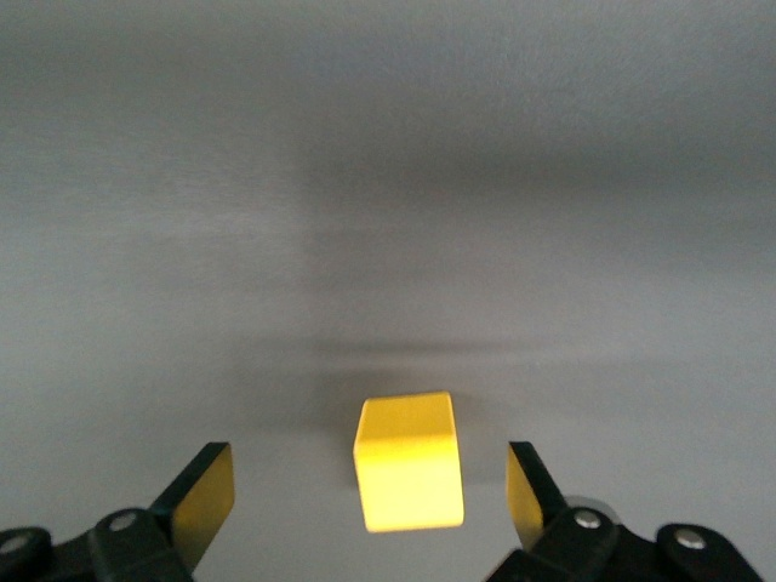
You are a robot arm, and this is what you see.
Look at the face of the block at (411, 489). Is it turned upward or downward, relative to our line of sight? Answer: downward
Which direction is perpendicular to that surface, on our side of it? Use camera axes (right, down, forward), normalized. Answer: [-0.03, 0.21, -0.98]
